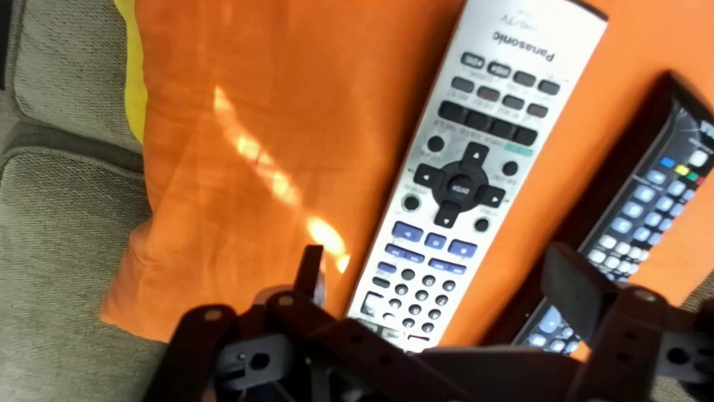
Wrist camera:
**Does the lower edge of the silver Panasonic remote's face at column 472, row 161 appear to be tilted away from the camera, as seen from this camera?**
Yes.

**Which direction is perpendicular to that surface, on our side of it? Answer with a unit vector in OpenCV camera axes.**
(-0.03, 0.39, -0.92)

